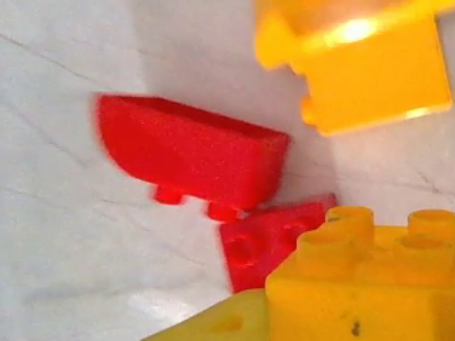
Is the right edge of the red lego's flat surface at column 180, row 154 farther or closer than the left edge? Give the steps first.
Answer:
Normal (right, down, forward): x=-0.38, y=0.10, z=-0.92
Result: Closer
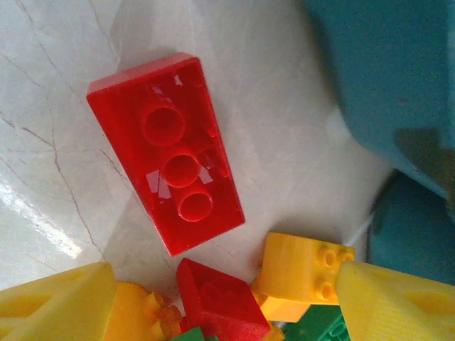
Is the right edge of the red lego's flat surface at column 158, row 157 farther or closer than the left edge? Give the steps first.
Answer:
Normal (right, down, forward): x=0.42, y=0.41, z=-0.81
Result: Farther
